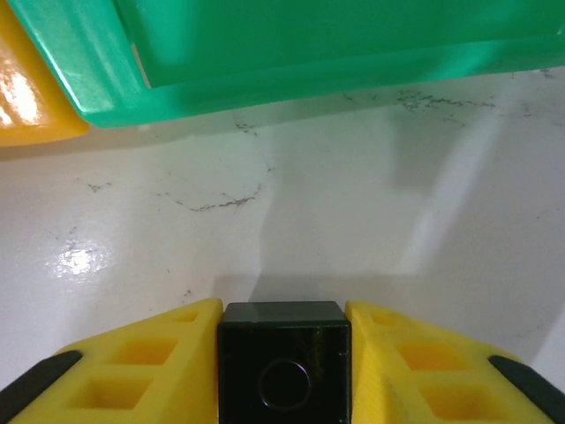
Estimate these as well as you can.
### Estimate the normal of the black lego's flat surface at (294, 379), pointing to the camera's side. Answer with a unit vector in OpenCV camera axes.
(0.04, 0.02, -1.00)

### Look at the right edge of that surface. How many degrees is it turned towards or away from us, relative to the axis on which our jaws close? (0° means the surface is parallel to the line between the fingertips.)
Away from us by 3°

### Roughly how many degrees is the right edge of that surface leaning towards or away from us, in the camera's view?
Away from us by 4°

